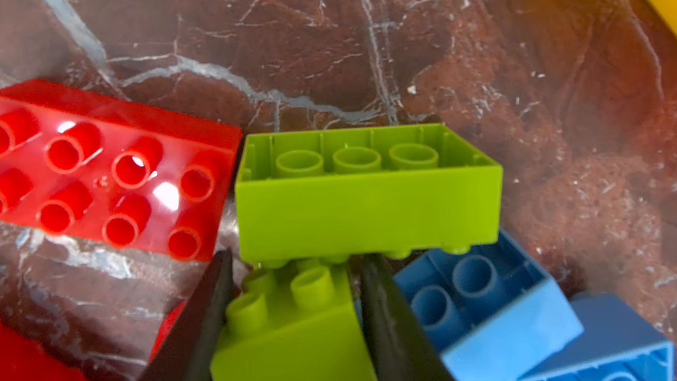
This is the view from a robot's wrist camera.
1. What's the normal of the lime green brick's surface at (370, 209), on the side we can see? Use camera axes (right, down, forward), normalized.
x=0.13, y=0.39, z=-0.91
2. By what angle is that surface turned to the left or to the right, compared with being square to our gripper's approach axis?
0 degrees.
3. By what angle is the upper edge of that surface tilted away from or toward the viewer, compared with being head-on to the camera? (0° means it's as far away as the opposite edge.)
26 degrees toward the viewer.
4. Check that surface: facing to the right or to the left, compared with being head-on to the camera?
To the right.
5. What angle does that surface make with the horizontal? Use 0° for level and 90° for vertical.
5 degrees.
